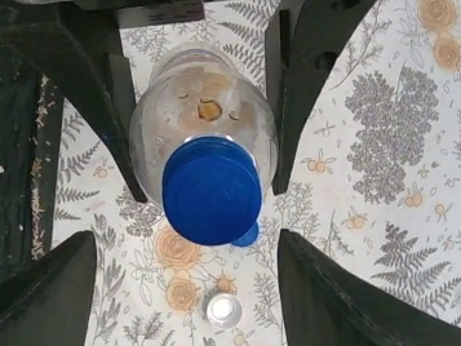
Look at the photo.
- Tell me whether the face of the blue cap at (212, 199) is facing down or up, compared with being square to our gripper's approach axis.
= up
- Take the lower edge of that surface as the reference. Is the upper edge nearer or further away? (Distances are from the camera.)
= nearer
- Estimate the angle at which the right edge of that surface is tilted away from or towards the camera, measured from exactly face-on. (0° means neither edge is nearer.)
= 0°
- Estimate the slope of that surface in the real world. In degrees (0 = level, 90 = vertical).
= 18°
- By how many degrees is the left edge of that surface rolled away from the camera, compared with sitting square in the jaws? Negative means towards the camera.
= 2
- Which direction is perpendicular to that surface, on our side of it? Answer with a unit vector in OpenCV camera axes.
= (0.03, 0.23, -0.97)
